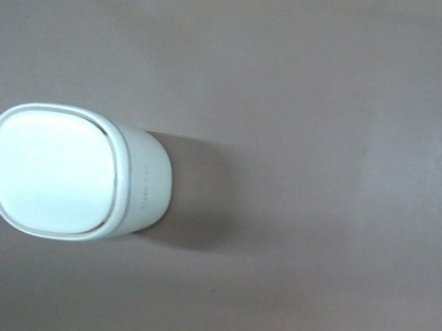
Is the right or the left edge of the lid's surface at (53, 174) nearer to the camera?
Right

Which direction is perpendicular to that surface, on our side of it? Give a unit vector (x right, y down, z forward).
x=-0.26, y=-0.07, z=-0.96

